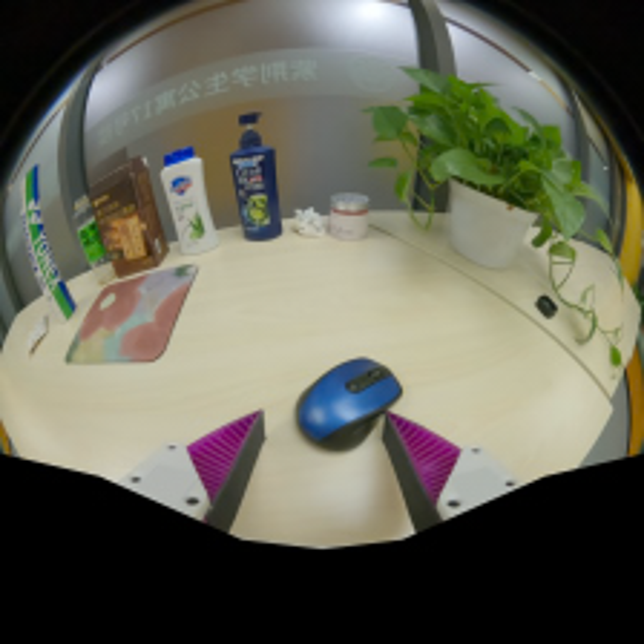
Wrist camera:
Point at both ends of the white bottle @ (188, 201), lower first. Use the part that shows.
(201, 253) and (178, 150)

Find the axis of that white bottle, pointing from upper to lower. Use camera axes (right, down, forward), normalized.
[0.04, 0.72, 0.69]

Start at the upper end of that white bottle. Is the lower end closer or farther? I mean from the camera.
Farther.

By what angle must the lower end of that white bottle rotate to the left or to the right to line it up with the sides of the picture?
Turn it 13 degrees left.

